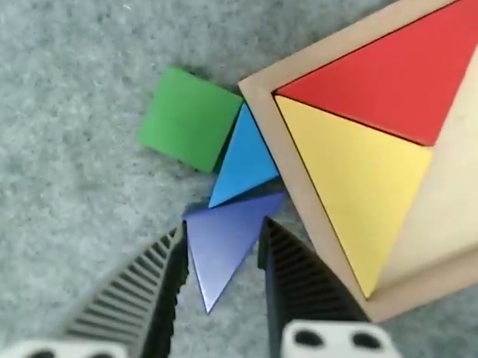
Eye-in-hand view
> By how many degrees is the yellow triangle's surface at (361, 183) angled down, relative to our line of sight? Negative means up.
8
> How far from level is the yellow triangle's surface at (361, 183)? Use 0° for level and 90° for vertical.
1°
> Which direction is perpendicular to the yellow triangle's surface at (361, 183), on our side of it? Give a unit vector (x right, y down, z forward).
(-0.02, 0.12, -0.99)
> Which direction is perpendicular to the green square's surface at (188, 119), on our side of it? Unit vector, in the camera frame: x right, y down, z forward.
(-0.01, 0.12, -0.99)
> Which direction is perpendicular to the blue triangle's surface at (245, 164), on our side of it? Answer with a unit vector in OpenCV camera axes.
(-0.02, 0.11, -0.99)
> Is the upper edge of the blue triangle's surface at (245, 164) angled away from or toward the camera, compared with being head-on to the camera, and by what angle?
toward the camera by 4°
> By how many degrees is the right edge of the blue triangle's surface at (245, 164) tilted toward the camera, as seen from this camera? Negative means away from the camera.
0
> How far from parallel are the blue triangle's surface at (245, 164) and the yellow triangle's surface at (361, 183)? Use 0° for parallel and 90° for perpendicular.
1°
